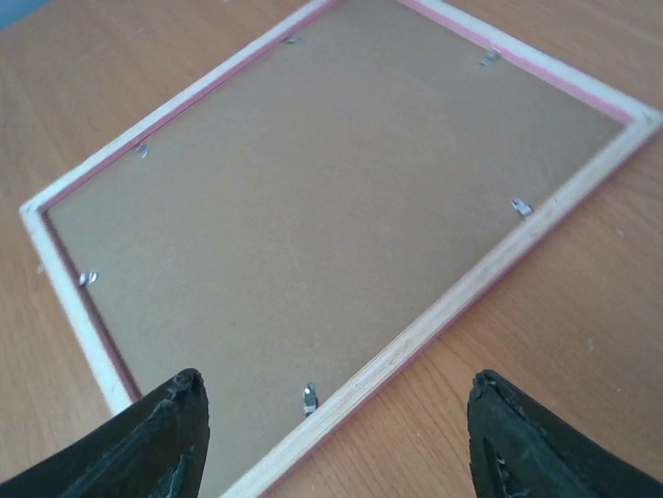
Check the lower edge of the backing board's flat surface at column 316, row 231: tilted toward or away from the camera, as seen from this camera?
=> toward
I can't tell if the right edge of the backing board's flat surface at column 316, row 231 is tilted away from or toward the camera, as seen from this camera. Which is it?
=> toward
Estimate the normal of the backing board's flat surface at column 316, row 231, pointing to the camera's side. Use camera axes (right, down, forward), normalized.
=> (-0.17, -0.41, -0.90)
